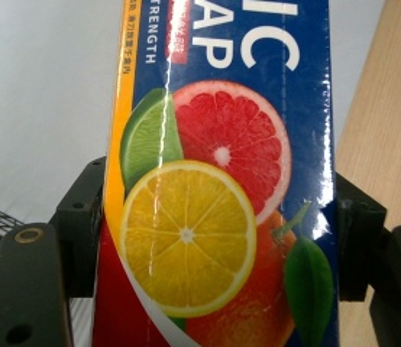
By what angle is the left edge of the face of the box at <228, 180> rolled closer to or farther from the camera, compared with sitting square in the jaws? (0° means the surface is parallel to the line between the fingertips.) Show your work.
Normal (right, down, forward): x=0.06, y=-0.19, z=-0.98
Line between the fingertips: x=1.00, y=0.00, z=0.09
Result: farther by 1 degree
